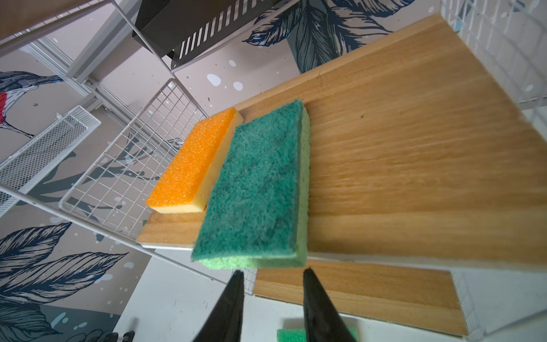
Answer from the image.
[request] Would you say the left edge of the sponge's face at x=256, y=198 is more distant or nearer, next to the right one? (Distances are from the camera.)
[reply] More distant.
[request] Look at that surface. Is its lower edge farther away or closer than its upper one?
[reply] Closer.
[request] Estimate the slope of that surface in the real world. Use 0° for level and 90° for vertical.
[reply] 1°.
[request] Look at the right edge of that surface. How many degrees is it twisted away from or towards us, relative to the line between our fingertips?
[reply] 29° towards.
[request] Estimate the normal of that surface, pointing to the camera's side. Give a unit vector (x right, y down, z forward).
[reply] (-0.48, -0.60, -0.64)
